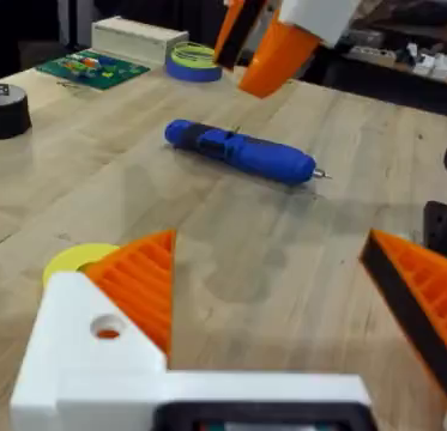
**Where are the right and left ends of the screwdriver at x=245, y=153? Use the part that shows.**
x=329, y=178 and x=166, y=128

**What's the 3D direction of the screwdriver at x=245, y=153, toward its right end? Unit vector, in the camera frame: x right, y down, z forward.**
[0.91, 0.34, -0.23]

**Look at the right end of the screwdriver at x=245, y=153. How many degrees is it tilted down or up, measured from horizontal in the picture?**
Down by 17°

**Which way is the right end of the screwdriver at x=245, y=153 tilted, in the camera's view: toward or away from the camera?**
Toward the camera

